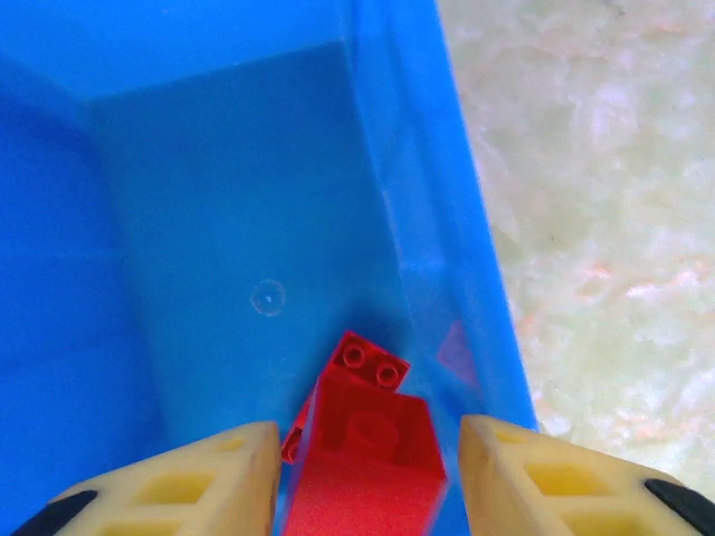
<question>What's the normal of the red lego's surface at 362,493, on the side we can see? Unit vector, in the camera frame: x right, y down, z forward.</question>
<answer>[-0.04, 0.23, -0.97]</answer>
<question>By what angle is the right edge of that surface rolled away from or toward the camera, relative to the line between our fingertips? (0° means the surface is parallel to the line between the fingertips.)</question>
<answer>toward the camera by 1 degree</answer>
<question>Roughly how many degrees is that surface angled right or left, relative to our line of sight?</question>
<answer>left by 2 degrees</answer>
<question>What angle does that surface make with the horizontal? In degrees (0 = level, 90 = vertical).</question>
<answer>13 degrees</answer>
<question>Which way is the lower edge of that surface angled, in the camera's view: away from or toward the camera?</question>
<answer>away from the camera</answer>
